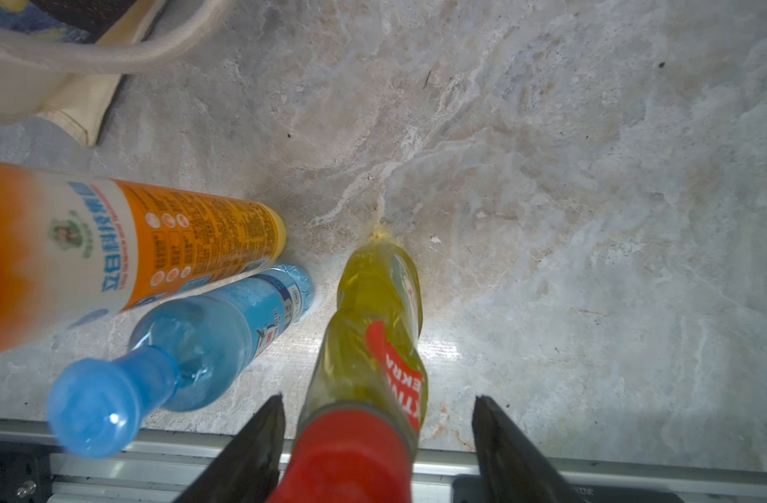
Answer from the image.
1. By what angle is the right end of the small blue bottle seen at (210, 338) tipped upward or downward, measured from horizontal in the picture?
33° up
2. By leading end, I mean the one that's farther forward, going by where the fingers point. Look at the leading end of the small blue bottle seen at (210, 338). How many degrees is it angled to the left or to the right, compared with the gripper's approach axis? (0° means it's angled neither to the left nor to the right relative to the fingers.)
8° right
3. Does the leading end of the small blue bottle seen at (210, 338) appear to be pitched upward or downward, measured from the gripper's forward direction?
Down
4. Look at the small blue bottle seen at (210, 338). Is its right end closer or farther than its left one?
Farther
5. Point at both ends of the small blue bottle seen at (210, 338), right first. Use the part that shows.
(308, 276) and (56, 437)
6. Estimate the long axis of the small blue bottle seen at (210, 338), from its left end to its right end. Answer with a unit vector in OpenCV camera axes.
x=0.15, y=-0.17, z=0.97
